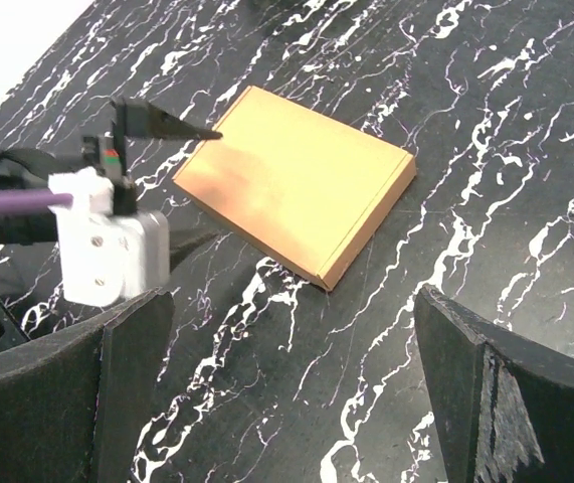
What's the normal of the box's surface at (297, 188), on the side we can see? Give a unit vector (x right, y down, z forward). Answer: (-0.35, -0.40, -0.85)
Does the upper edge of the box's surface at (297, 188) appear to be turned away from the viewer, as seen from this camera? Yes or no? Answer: Yes.
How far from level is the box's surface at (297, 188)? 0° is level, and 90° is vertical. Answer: 1°.
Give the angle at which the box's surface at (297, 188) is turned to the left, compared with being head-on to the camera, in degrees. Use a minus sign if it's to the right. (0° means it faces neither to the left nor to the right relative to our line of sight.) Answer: 23
